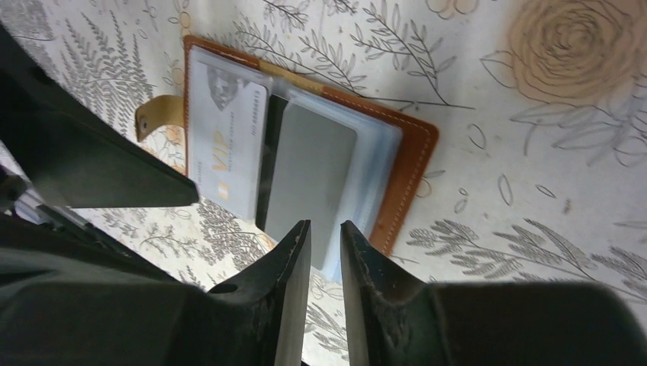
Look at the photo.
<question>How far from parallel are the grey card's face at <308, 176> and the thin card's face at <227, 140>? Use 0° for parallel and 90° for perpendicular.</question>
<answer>2°.</answer>
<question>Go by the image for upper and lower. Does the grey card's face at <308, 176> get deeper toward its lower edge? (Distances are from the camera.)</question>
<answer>Yes.</answer>
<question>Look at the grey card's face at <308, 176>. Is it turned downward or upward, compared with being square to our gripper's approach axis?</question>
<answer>Upward.</answer>
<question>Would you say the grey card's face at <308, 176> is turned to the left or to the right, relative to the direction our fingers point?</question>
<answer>To the left.</answer>
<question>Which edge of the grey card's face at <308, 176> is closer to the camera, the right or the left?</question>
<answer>The right edge.</answer>
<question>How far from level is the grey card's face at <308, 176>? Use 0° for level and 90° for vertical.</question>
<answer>1°.</answer>
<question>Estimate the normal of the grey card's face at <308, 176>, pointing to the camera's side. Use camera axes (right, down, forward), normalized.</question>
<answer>(-0.54, 0.31, -0.78)</answer>
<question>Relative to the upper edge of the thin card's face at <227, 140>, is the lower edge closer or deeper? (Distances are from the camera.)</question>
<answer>Deeper.</answer>
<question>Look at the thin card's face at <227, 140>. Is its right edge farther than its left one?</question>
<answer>No.</answer>
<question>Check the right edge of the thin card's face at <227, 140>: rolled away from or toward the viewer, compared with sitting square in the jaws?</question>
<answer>Toward the viewer.</answer>
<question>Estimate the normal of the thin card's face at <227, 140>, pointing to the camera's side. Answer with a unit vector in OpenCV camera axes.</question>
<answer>(-0.53, 0.34, -0.78)</answer>
